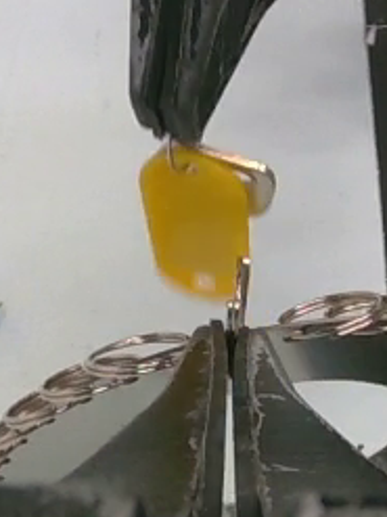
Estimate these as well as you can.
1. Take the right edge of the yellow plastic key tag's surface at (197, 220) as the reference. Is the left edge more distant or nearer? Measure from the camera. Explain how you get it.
Normal (right, down, forward): [-0.16, 0.75, -0.64]
Result: more distant
